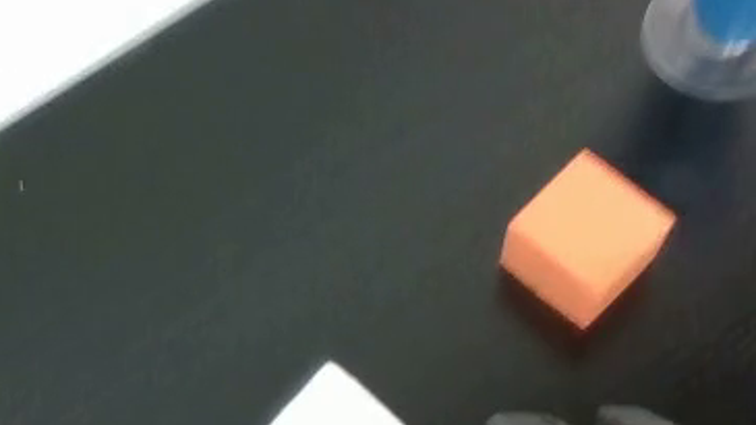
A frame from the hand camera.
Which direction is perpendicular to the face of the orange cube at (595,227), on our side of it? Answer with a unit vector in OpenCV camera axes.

x=-0.12, y=-0.37, z=-0.92

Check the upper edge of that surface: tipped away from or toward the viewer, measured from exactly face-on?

away from the viewer

